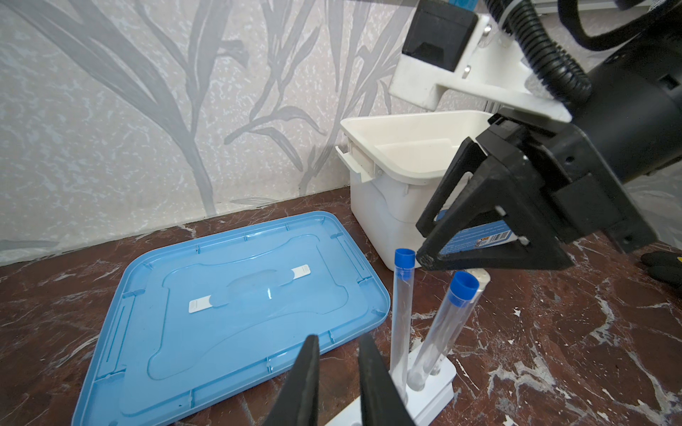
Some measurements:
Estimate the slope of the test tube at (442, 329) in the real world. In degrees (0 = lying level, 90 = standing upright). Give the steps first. Ends: upper (471, 274); lower (411, 388)
Axis, lower to upper (right, down, forward): x=0.08, y=-0.82, z=-0.57
Up: x=0.04, y=-0.82, z=-0.57
Result: 88°
